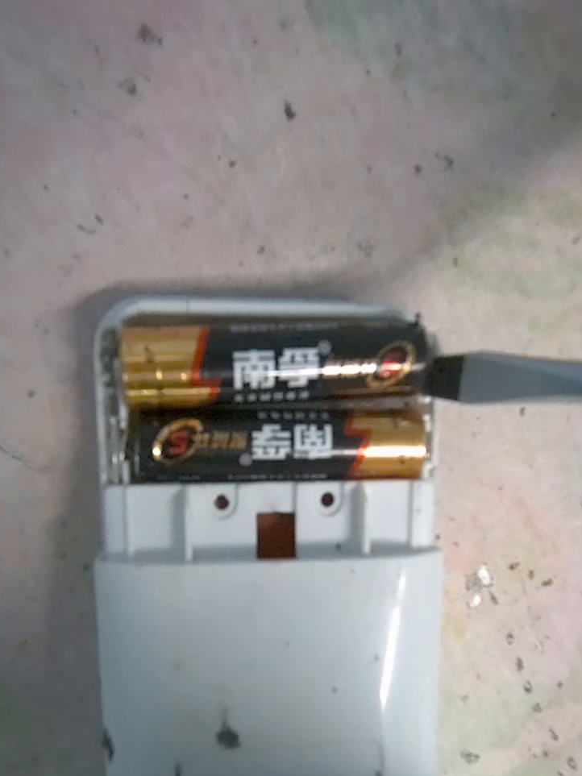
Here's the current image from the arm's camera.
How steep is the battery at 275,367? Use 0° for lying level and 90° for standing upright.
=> 8 degrees
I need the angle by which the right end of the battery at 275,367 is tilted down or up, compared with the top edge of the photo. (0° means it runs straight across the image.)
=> 1 degree down
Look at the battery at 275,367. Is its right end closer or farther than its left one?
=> farther
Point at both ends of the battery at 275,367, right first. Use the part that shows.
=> 431,369 and 120,366
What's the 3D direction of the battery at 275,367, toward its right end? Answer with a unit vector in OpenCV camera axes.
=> (0.98, 0.01, 0.17)
